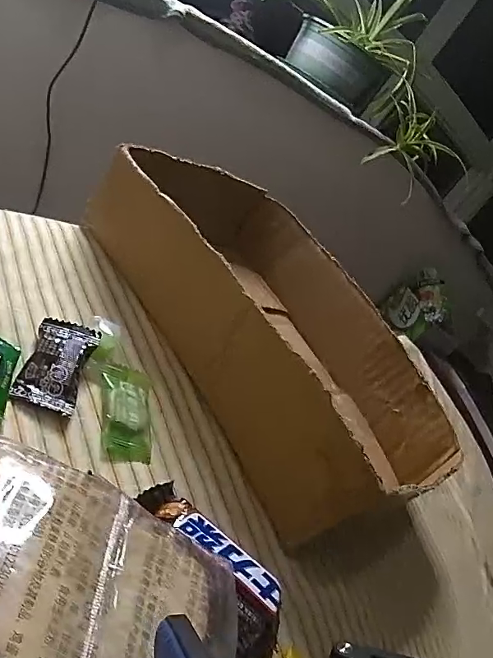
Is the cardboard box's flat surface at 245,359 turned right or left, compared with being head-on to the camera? Left
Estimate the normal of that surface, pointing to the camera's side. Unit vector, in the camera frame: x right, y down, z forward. x=-0.64, y=0.04, z=-0.77
